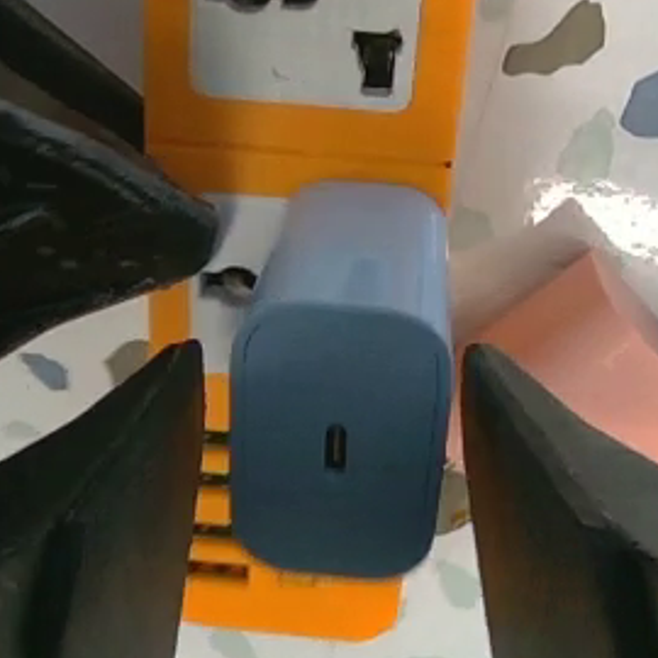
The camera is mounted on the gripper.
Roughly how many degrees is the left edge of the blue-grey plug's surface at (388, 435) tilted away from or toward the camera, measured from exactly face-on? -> away by 2 degrees
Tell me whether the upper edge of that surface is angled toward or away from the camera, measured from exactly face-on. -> toward
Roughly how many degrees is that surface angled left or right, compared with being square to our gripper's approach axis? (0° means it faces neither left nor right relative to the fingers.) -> left by 5 degrees
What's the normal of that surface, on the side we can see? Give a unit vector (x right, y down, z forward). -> (-0.08, 0.41, -0.91)
